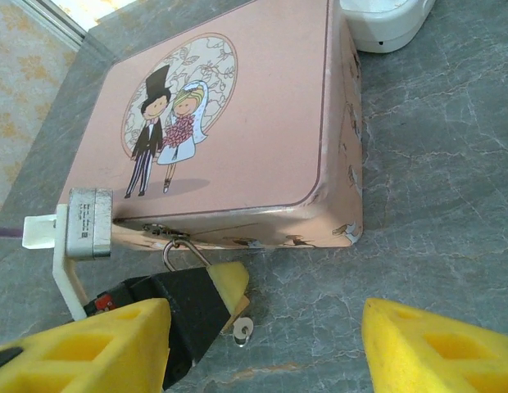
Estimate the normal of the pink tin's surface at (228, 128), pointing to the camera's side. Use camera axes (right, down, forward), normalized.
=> [-0.51, -0.37, -0.77]
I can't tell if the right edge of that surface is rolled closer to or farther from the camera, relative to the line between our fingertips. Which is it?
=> closer
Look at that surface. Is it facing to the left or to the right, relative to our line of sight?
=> left
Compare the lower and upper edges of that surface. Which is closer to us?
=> lower
